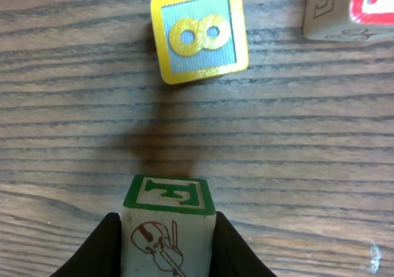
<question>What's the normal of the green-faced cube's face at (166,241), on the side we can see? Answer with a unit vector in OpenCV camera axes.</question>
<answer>(0.10, 0.13, -0.99)</answer>
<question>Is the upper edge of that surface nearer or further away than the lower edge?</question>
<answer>Nearer</answer>
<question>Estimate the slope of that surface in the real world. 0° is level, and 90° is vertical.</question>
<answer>5 deg</answer>
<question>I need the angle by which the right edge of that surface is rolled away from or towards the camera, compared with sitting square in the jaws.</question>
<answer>3 deg towards the camera</answer>
